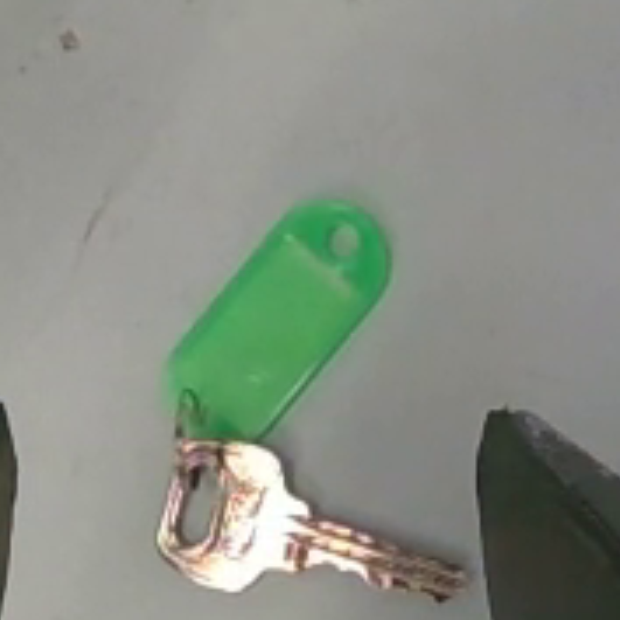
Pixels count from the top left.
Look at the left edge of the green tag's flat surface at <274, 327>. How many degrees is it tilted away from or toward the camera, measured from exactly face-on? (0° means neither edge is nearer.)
Away from the camera by 15°.

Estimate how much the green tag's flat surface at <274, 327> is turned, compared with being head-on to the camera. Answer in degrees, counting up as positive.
9

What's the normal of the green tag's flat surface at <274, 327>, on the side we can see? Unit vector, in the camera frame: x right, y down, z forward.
(-0.24, -0.16, -0.96)

